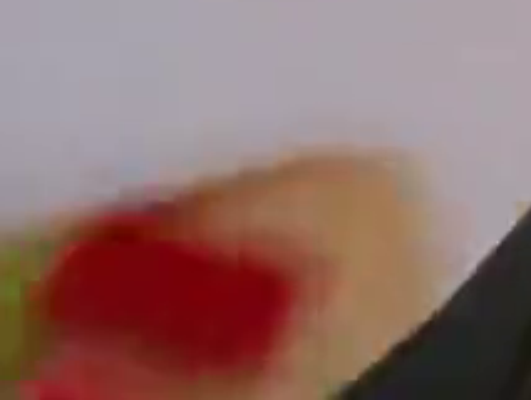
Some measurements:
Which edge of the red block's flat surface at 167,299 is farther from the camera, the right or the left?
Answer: left
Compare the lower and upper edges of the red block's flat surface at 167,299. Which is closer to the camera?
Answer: lower
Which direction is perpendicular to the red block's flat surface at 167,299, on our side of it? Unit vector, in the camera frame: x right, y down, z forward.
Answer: [-0.17, -0.30, -0.94]
